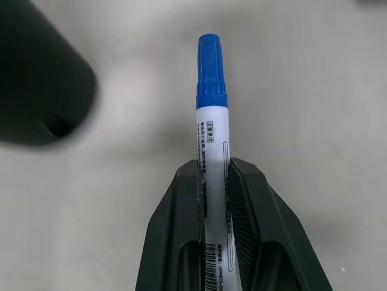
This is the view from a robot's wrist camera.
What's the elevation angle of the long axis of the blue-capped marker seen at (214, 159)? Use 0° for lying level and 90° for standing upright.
2°.
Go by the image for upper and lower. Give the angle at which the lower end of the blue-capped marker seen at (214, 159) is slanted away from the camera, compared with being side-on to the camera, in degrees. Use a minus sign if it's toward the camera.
-9
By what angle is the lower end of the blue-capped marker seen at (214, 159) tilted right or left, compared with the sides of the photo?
Right by 3°.
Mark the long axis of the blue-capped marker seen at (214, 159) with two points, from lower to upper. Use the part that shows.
(222, 290) and (207, 34)
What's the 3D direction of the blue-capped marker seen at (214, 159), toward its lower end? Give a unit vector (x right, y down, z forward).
x=0.04, y=0.98, z=-0.18
